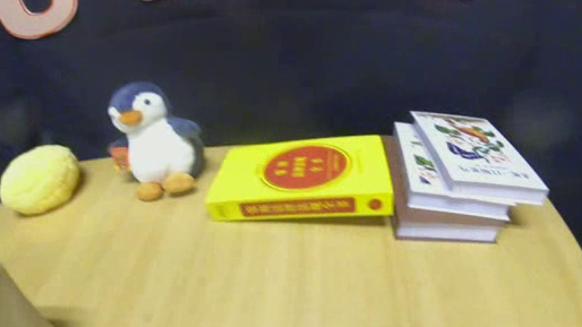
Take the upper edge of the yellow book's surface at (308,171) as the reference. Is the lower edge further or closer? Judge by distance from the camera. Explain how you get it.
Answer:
Normal (right, down, forward): (-0.21, -0.84, -0.50)
Result: closer
